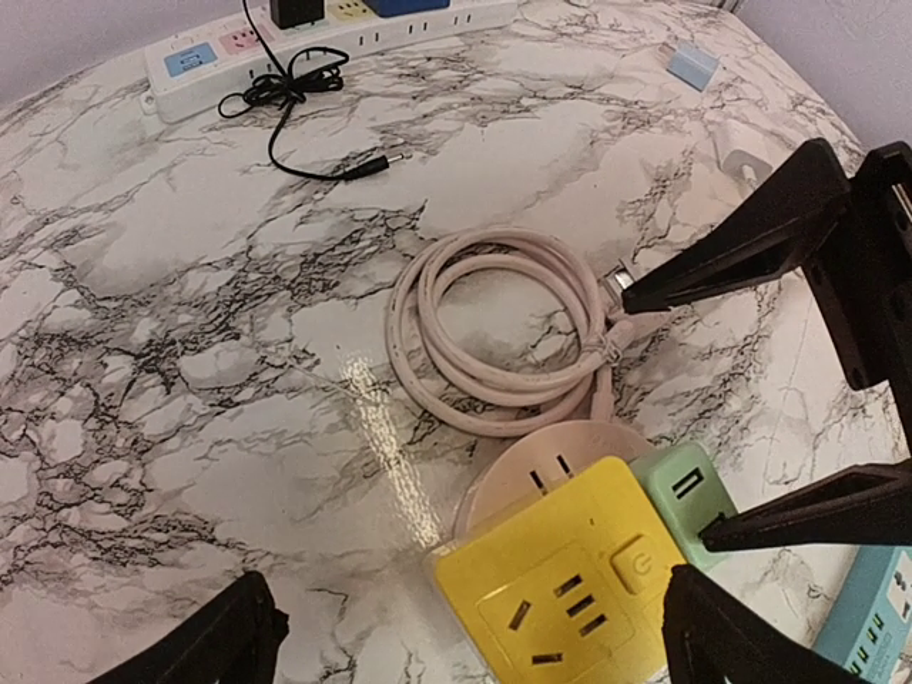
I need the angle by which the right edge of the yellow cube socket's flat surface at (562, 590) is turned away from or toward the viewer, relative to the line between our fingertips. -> 8 degrees away
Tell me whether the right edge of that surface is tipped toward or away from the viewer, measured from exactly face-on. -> away
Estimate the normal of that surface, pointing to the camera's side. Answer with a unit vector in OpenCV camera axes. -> x=0.11, y=-0.41, z=-0.90
